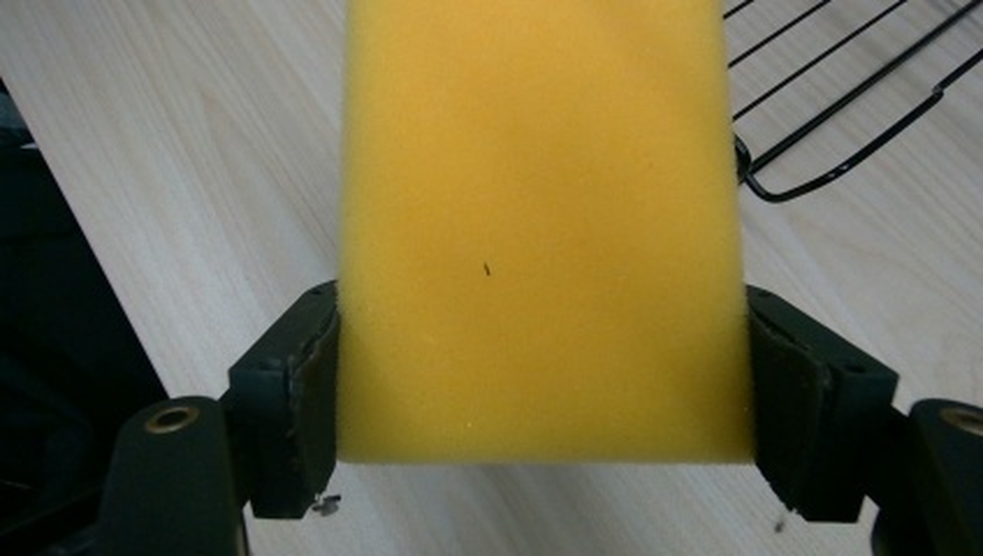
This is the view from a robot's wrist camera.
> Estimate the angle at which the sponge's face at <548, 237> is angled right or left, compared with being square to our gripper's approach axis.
1° left.
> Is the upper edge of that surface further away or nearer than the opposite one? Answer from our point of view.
Further away.
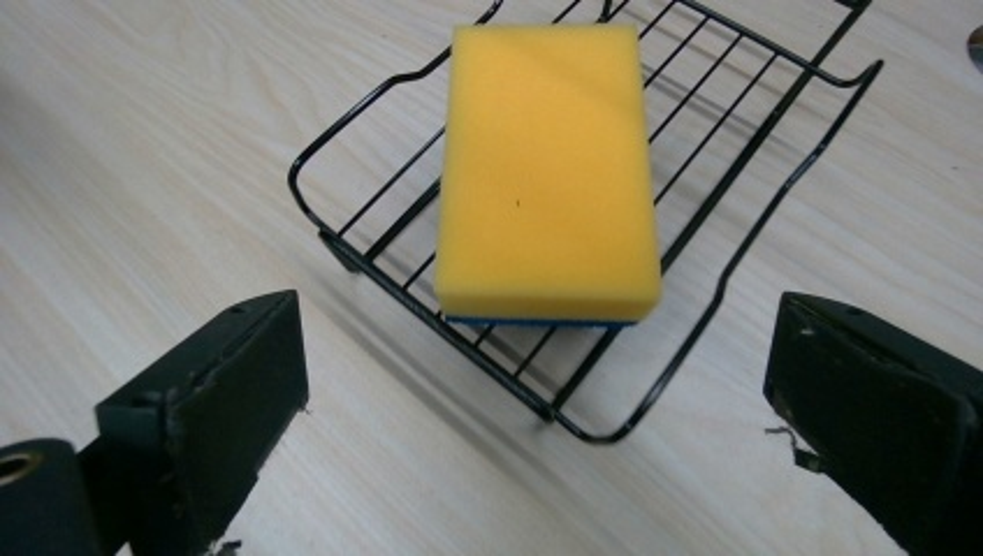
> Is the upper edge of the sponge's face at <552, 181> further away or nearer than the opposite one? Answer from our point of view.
Further away.
